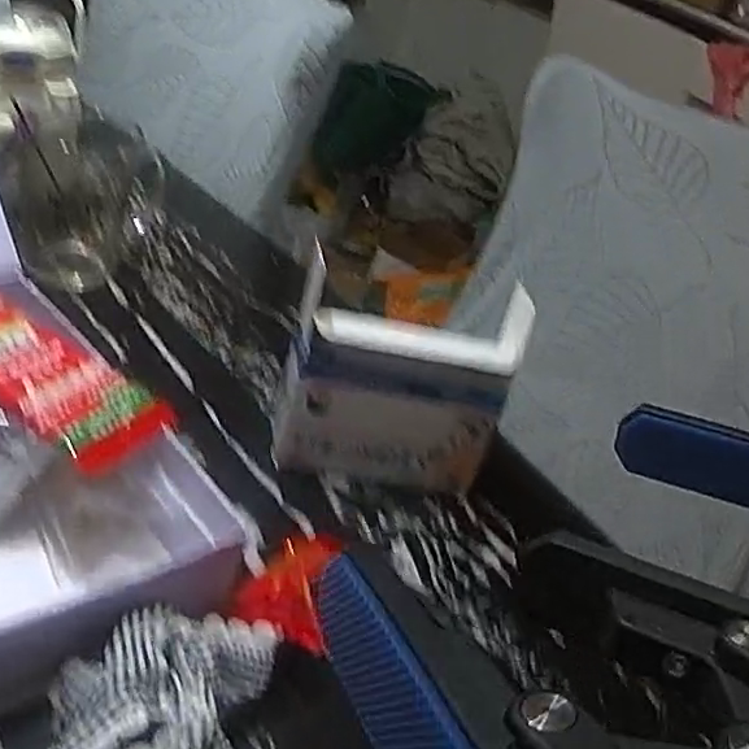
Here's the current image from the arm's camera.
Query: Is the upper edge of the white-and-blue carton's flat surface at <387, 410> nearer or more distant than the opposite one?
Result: nearer
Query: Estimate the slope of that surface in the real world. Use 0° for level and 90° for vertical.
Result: 87°
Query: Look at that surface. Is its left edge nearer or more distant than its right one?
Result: nearer
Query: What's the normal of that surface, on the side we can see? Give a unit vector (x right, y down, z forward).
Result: [0.12, 0.53, -0.84]
